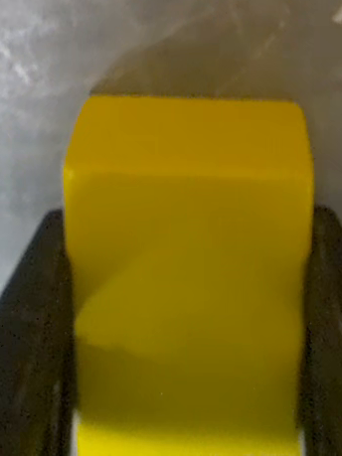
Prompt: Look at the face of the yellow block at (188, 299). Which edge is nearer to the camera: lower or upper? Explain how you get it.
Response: Normal (right, down, forward): [-0.04, 0.55, -0.83]
Result: Upper.

